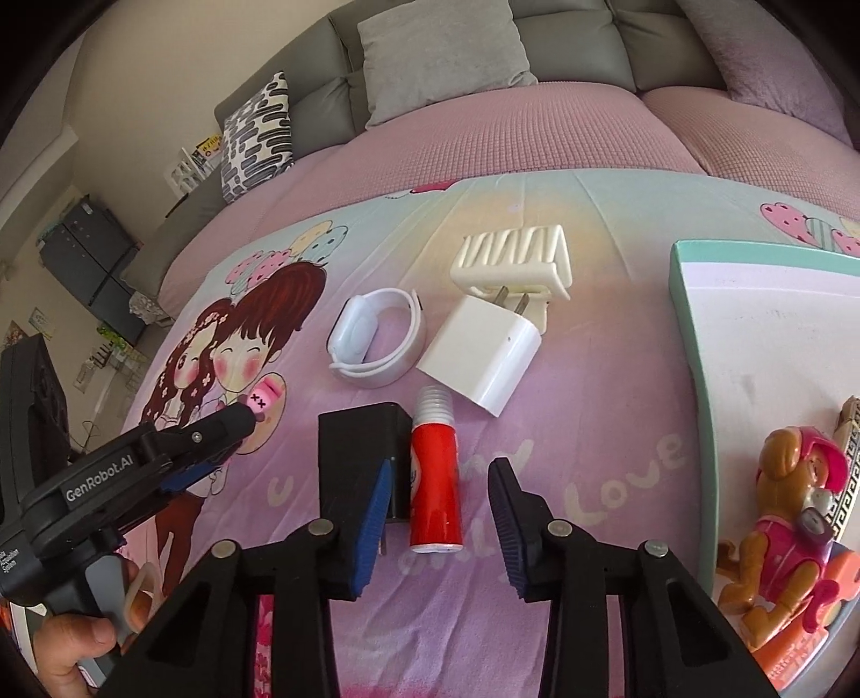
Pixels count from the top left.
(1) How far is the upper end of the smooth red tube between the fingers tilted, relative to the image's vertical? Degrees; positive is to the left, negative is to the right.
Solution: 1
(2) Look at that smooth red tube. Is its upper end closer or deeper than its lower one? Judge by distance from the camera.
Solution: Deeper.
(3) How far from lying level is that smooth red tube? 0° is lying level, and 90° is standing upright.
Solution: 4°.
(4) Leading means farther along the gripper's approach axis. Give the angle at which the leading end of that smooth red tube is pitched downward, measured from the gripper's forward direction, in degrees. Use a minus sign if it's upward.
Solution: -39
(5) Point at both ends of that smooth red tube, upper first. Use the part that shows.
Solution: column 433, row 385 and column 436, row 553
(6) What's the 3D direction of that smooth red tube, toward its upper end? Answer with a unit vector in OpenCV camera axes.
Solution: (-0.01, -0.74, 0.67)
